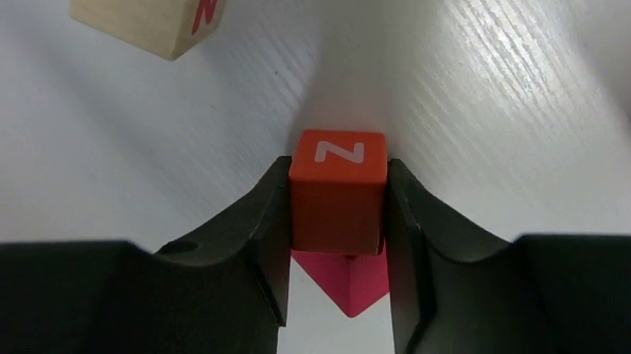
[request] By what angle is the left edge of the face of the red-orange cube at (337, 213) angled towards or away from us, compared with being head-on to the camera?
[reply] 5 deg away.
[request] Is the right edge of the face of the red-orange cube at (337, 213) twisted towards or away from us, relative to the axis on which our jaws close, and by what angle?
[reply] 3 deg towards.
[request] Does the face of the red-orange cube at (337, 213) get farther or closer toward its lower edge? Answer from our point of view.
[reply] Farther.
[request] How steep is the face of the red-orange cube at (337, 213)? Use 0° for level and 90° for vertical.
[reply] 4 deg.
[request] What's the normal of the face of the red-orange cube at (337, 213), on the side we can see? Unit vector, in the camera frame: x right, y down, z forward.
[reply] x=-0.12, y=0.54, z=-0.84
